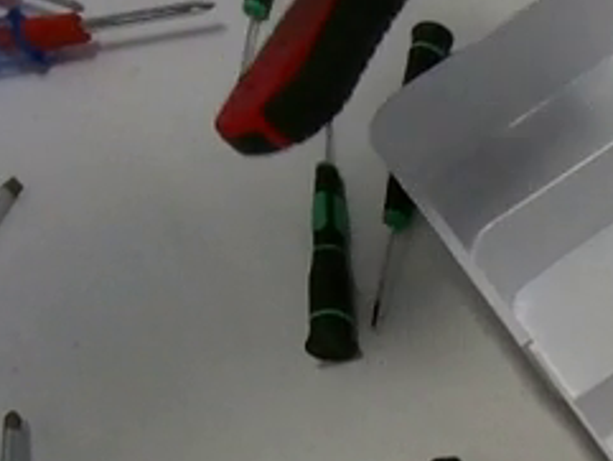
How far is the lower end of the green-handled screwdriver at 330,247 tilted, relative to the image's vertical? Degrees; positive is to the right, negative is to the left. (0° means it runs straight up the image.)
2

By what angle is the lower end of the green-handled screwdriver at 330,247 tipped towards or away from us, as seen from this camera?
44° towards.

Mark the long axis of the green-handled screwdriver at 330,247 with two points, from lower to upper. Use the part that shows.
334,363 and 327,125

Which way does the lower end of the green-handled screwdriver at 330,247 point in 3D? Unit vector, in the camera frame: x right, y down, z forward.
(-0.04, 0.72, -0.69)

